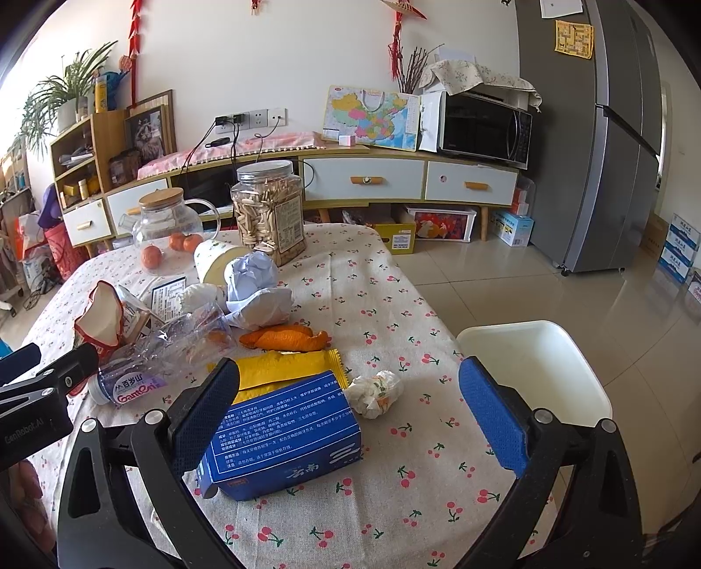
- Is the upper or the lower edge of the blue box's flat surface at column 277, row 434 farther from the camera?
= upper
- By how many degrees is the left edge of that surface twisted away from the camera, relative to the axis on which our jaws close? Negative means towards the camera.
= 0
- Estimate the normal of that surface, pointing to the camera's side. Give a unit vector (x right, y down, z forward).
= (0.01, -0.82, -0.58)
